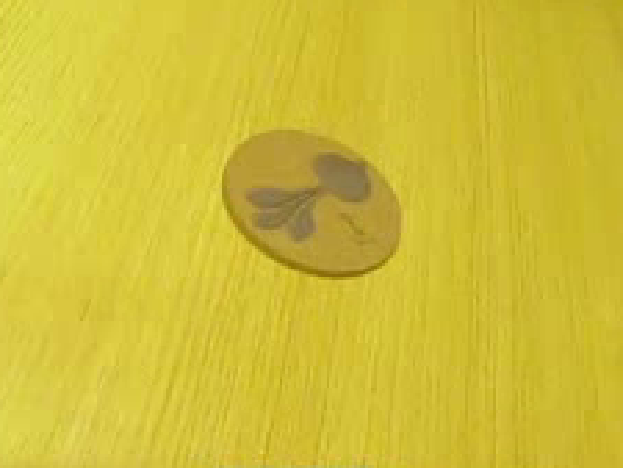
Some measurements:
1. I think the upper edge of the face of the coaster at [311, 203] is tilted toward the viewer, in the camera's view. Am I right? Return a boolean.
false
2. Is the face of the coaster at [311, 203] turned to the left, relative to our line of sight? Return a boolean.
false
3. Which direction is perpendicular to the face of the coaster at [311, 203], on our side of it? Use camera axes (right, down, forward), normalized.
x=0.37, y=-0.60, z=-0.71
